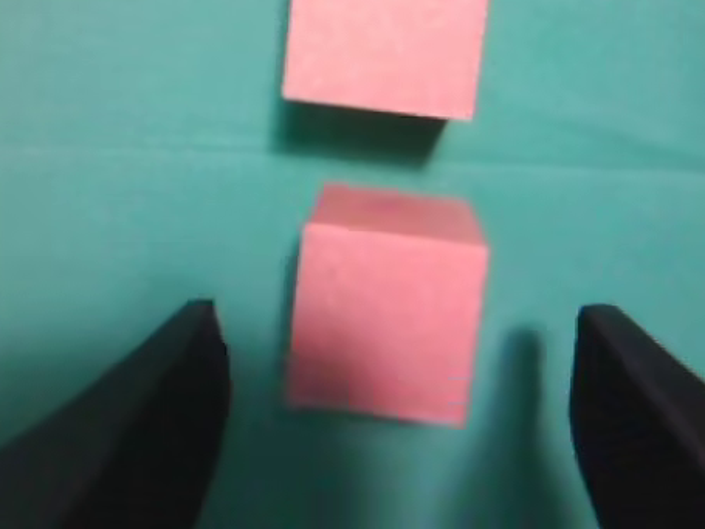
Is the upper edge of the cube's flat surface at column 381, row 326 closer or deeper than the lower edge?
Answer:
Closer.
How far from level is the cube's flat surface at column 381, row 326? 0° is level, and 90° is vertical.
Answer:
0°.
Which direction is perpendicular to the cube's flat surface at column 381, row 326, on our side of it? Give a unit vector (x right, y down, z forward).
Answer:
x=-0.07, y=0.30, z=-0.95
